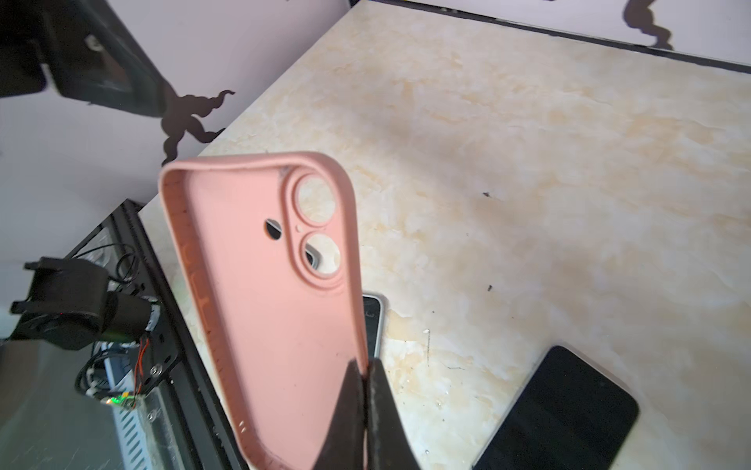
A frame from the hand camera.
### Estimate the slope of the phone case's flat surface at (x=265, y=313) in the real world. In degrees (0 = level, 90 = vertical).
43°

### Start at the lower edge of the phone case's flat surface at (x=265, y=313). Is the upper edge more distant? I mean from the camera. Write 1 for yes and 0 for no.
0

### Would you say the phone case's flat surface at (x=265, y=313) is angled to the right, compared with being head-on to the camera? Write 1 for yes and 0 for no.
0

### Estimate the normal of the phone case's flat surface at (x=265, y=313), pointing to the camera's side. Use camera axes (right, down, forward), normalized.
x=-0.37, y=0.30, z=-0.88

